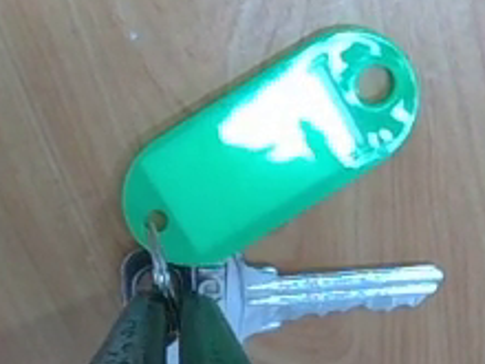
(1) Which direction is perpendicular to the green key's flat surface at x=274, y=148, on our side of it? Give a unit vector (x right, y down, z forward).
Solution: (0.17, 0.27, -0.95)
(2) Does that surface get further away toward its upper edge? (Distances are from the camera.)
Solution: no
